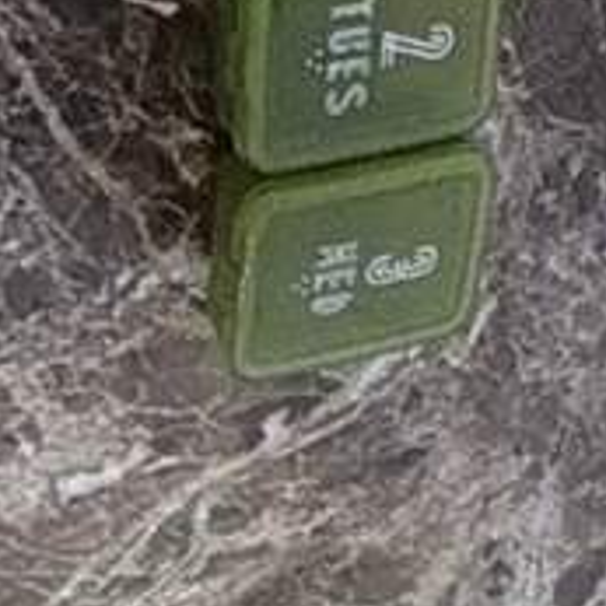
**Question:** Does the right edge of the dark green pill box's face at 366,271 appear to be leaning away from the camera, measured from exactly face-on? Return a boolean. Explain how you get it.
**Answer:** Normal (right, down, forward): x=0.43, y=0.48, z=-0.77
Result: True

